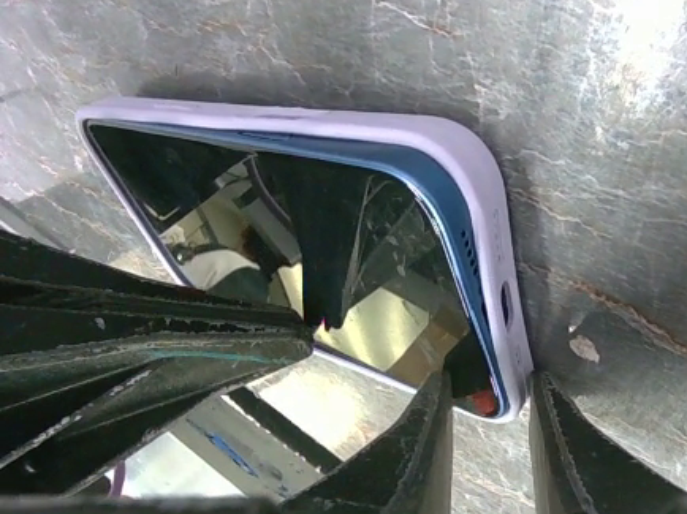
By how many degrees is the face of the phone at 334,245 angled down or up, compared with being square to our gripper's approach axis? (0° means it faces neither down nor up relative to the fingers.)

up by 5°

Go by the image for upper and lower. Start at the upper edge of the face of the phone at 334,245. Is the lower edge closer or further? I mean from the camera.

further

